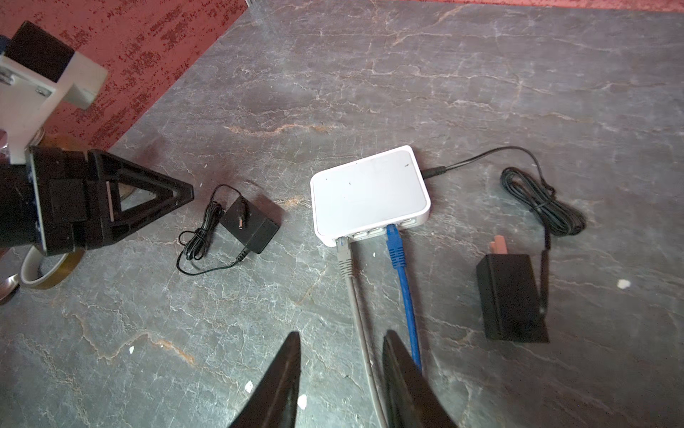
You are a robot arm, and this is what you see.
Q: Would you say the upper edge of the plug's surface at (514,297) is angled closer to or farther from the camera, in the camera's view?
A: farther
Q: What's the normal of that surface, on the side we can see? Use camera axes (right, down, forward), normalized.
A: (-0.23, -0.41, -0.88)
